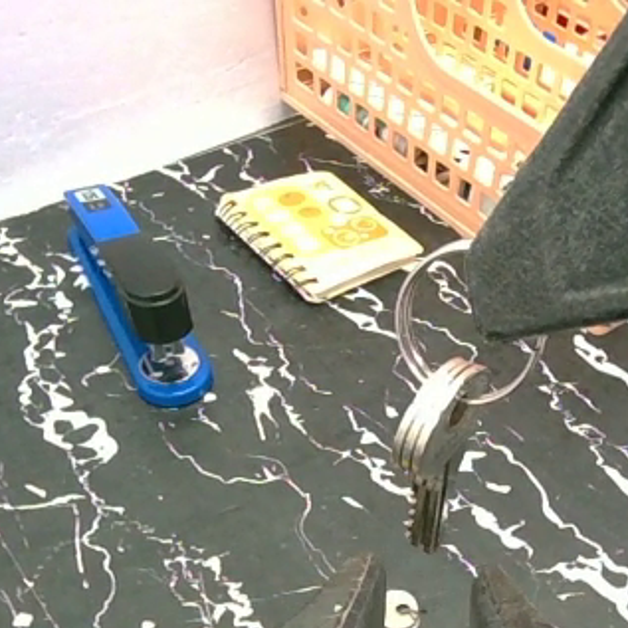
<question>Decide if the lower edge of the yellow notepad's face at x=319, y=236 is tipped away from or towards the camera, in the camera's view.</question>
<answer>Towards</answer>
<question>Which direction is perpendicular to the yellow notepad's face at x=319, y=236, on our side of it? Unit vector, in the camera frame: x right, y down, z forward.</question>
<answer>(0.02, -0.76, -0.65)</answer>
